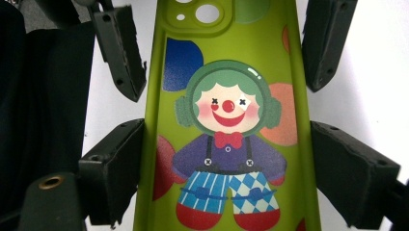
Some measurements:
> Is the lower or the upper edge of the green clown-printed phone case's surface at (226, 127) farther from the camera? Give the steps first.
Normal (right, down, forward): (-0.02, -0.23, -0.97)
Result: upper
